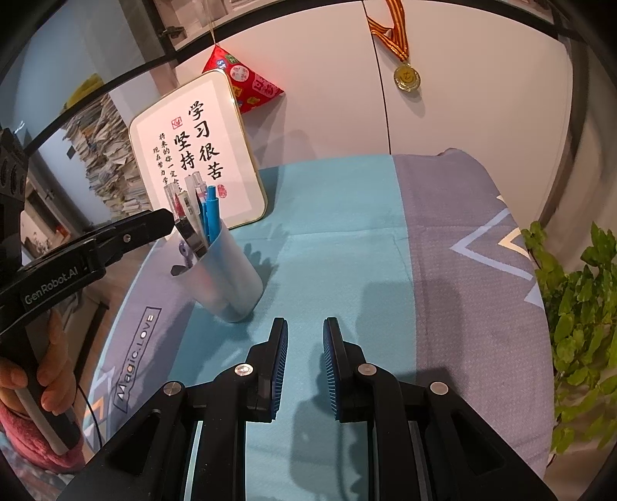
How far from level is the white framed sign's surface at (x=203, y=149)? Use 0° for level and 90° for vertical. 65°.
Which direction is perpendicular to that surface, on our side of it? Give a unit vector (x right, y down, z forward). (-0.04, 0.40, -0.92)
